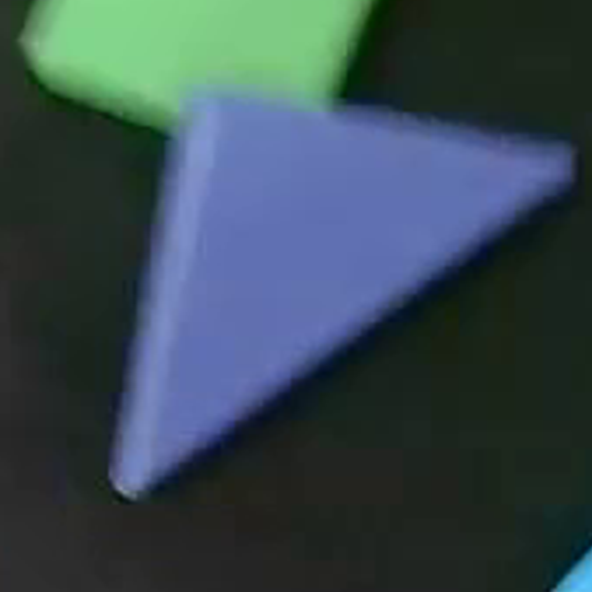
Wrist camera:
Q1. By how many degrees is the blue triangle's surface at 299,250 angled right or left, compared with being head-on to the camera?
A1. 9 deg right

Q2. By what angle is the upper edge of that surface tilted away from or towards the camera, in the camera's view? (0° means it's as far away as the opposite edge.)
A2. 5 deg away from the camera

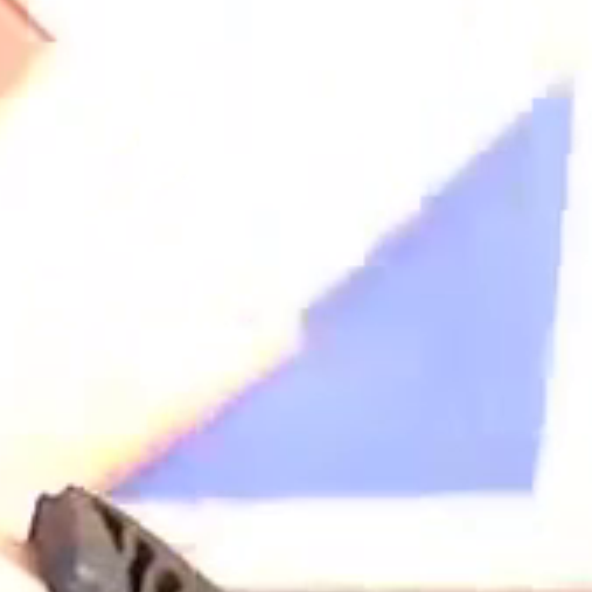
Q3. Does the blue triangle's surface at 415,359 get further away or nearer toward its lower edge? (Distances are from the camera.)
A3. further away

